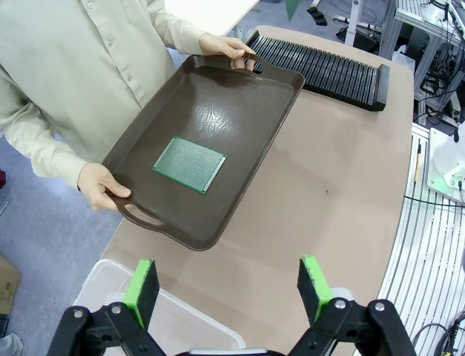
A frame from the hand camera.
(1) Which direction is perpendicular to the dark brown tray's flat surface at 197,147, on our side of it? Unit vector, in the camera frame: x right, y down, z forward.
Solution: (-0.19, -0.42, -0.89)
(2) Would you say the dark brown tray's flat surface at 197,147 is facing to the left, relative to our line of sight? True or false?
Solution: True
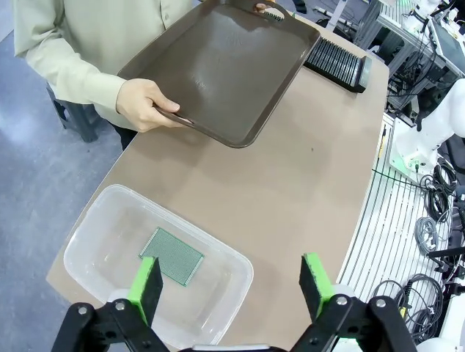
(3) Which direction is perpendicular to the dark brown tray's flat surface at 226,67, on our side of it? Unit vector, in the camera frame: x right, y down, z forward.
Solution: (0.02, -0.31, -0.95)
